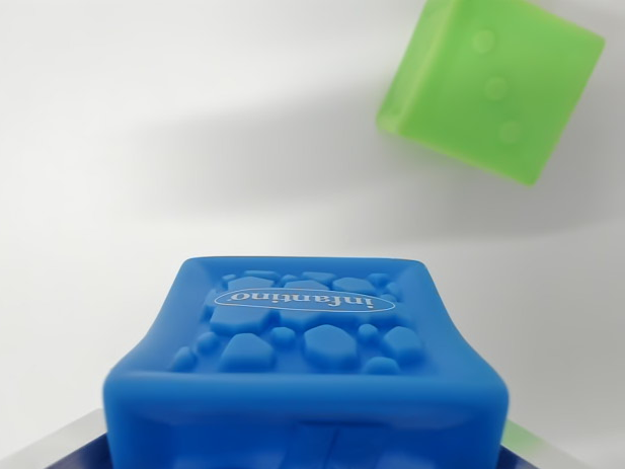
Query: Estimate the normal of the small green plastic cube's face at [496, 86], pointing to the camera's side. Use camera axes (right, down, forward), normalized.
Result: [-0.02, 0.24, -0.97]
